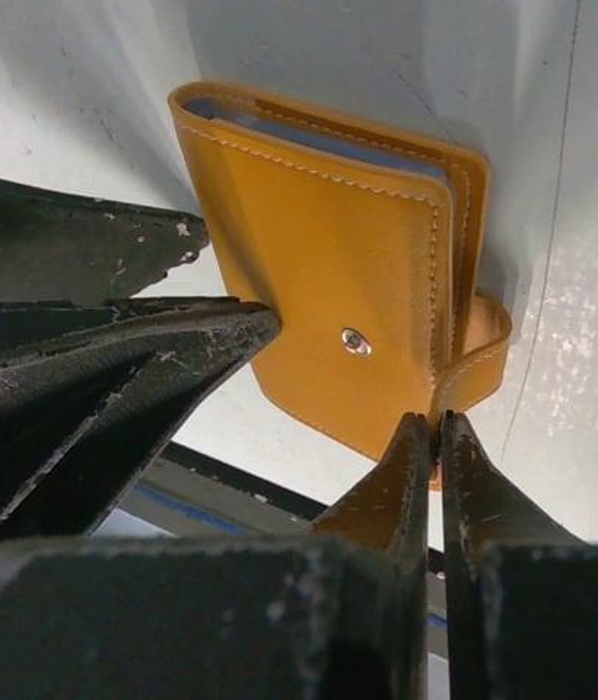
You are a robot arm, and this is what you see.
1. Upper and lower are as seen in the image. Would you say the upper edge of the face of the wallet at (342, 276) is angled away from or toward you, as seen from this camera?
toward
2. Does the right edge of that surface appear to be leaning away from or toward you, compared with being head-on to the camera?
toward
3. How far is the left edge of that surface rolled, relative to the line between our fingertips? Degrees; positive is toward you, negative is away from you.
-28
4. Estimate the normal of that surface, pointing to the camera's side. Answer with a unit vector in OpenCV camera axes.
[-0.60, 0.64, -0.49]
